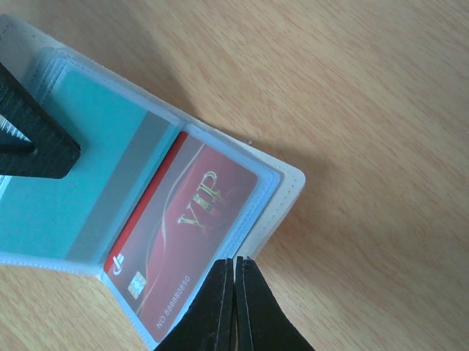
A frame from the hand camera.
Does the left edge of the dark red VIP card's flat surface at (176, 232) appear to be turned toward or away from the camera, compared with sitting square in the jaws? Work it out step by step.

Normal (right, down, forward): (-0.48, -0.23, -0.85)
Line between the fingertips: (1.00, 0.00, 0.00)
Result: Away

